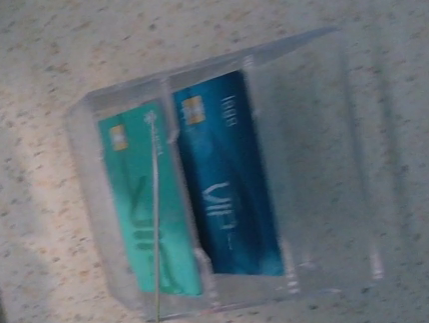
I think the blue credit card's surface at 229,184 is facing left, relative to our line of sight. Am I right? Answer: Yes
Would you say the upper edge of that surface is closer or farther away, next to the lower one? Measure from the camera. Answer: Closer
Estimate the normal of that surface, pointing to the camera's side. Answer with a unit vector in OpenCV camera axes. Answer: x=-0.49, y=0.17, z=-0.86
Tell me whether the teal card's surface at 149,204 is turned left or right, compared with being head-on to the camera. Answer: Left
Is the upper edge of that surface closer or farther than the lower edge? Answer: Closer
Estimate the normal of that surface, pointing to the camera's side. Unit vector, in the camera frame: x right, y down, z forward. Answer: x=-0.50, y=0.17, z=-0.85
